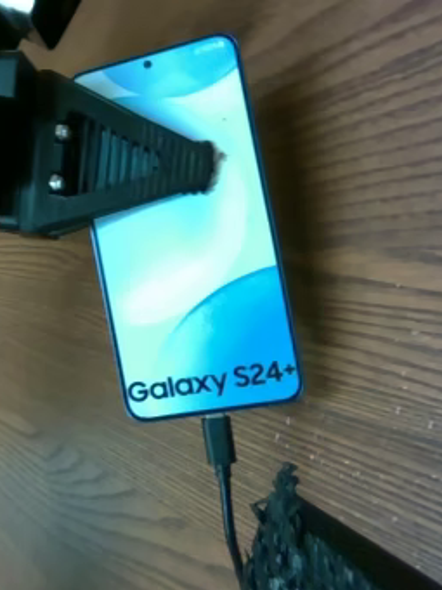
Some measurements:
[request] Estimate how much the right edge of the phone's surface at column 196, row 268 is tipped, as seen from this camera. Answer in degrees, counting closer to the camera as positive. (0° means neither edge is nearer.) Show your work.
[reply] Normal (right, down, forward): [0.04, 0.01, -1.00]
Result: 0
